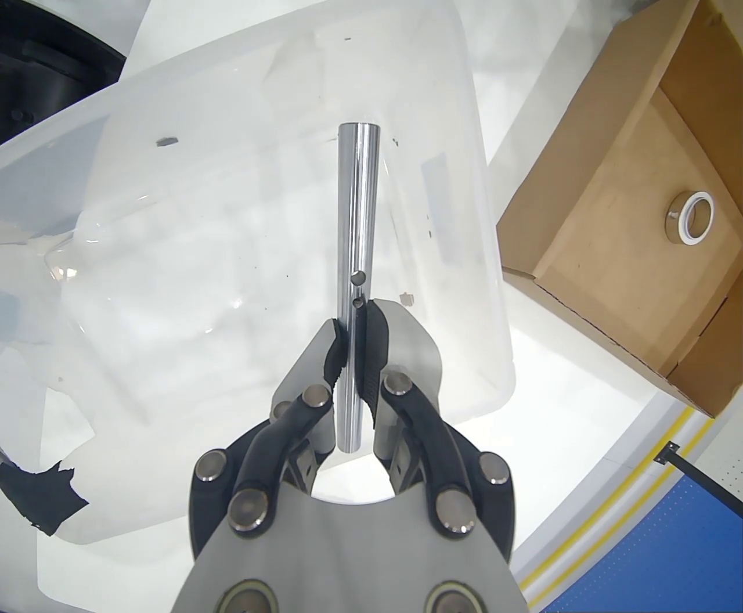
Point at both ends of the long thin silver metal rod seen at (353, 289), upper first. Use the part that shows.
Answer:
(359, 122) and (346, 452)
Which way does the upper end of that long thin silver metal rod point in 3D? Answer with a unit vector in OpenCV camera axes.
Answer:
[0.06, -0.96, -0.27]
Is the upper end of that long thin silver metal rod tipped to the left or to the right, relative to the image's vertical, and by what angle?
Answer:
2 deg right.
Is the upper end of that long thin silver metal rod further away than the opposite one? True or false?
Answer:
False.
